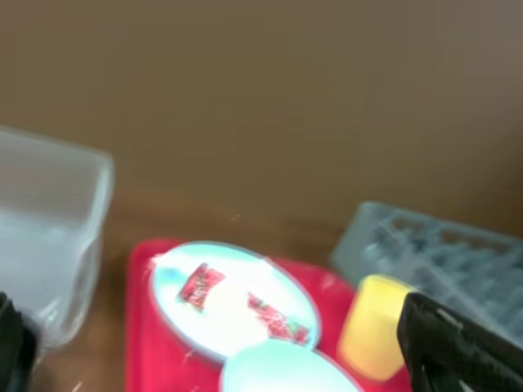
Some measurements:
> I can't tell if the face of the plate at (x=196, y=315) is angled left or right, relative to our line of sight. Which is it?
right
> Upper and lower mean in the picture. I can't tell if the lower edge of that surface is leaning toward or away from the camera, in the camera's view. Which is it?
toward the camera
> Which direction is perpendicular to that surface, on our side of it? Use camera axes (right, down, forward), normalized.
(0.35, -0.85, -0.39)
